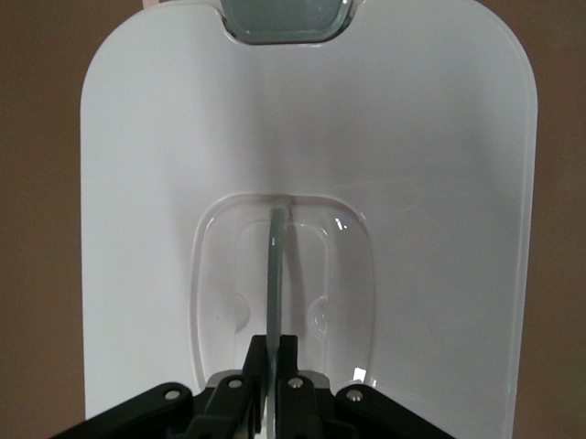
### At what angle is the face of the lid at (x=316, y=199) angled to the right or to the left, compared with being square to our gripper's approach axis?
To the left by 4°

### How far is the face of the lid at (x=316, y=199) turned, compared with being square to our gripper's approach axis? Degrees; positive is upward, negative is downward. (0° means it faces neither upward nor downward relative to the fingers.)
-1

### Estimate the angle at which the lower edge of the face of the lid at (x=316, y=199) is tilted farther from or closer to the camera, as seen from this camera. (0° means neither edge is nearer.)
Farther from the camera by 2°

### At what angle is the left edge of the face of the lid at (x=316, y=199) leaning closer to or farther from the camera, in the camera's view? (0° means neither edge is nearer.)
0°

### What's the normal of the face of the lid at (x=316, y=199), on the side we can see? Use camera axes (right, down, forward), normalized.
(-0.07, 0.09, -0.99)

